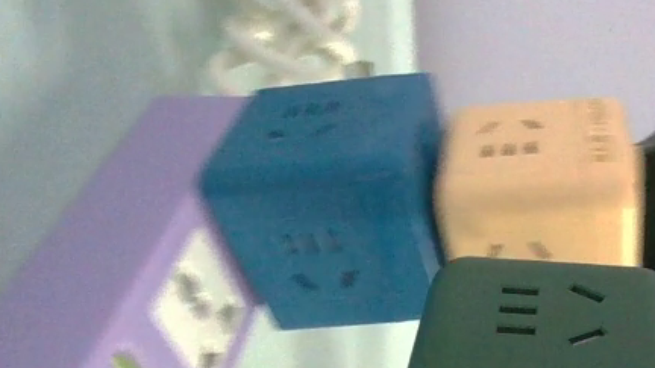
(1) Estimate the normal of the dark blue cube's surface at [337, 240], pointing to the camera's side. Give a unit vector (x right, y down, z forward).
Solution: [-0.24, 0.52, -0.82]
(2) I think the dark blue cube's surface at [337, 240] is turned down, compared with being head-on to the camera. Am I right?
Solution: yes
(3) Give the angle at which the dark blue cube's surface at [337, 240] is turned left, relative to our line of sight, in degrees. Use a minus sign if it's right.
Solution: 16
